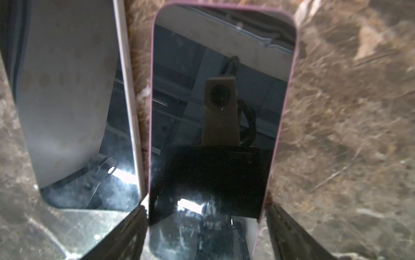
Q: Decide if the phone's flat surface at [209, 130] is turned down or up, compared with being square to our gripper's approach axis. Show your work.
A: Normal (right, down, forward): x=-0.05, y=0.17, z=-0.98
Fingers: x=-0.01, y=-0.46, z=0.89
Result: Up
